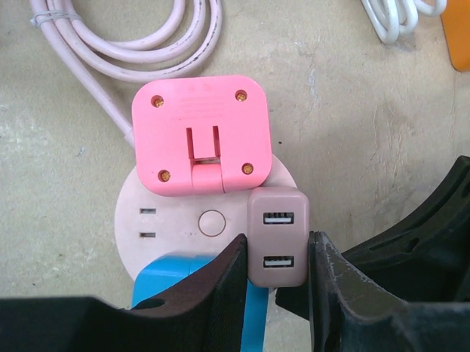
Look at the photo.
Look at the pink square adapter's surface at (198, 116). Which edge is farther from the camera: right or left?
The left edge.
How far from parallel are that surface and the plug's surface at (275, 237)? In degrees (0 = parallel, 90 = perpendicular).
5 deg.
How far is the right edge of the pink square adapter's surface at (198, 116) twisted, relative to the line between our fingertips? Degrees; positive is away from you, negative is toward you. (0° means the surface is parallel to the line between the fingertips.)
2
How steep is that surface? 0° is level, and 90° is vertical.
12 deg.
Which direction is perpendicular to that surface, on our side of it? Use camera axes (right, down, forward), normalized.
x=-0.16, y=-0.05, z=-0.99
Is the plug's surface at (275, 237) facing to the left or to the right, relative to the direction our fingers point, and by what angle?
To the right by 3 deg.
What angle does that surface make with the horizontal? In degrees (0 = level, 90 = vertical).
13 deg.
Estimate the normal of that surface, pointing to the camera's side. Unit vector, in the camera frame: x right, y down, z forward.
x=-0.15, y=0.03, z=-0.99
